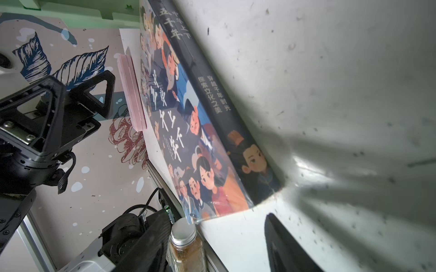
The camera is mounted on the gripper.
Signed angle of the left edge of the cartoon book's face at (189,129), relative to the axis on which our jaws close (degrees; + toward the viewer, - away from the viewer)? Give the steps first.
Normal (right, down, forward): [-0.79, 0.27, -0.55]
Line between the fingertips: [1.00, 0.00, 0.02]
Result: -53

